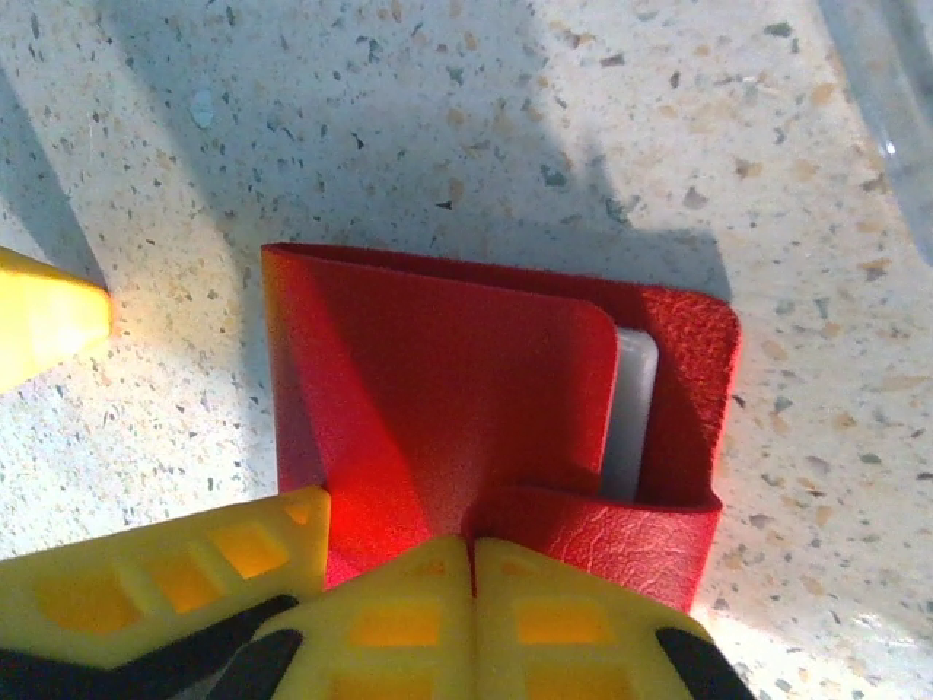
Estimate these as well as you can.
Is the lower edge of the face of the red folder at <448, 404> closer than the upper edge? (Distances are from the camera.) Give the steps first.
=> Normal (right, down, forward): (-0.47, 0.26, -0.84)
Result: No.
